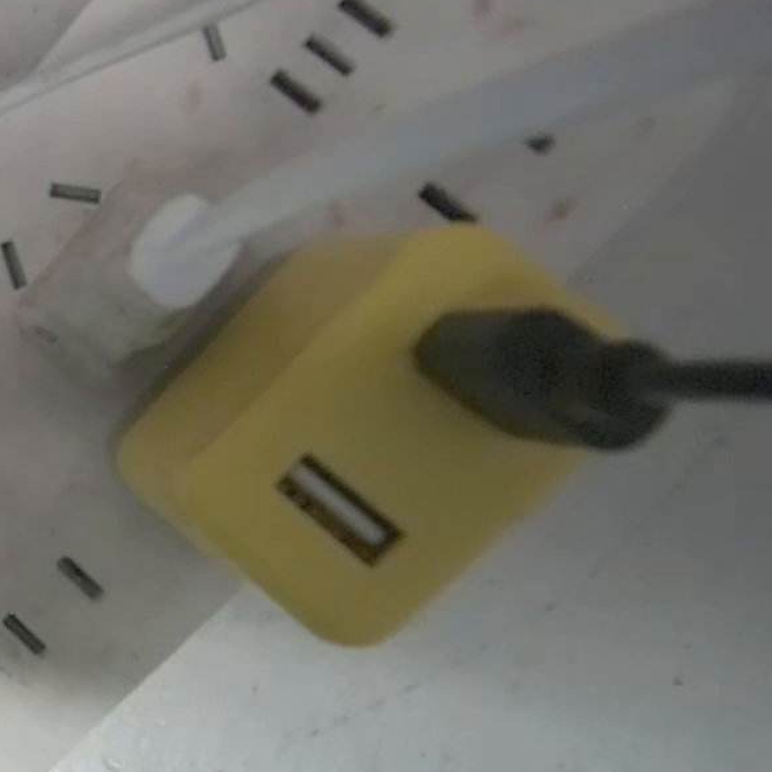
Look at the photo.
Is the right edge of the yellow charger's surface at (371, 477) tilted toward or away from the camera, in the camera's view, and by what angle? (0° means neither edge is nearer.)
away by 17°
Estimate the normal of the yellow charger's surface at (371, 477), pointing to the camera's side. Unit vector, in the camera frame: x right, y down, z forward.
x=0.31, y=-0.02, z=-0.95
